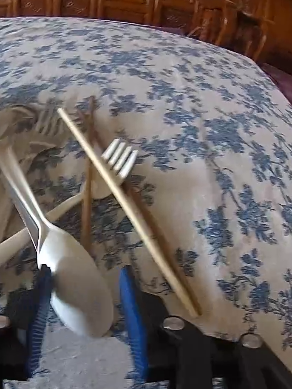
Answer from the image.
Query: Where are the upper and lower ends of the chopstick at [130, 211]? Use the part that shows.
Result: [59, 107] and [196, 317]
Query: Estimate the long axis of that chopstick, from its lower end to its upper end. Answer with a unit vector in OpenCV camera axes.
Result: (-0.54, -0.75, 0.38)
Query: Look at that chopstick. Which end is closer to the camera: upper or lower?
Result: lower
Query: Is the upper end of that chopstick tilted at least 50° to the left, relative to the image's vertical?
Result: no
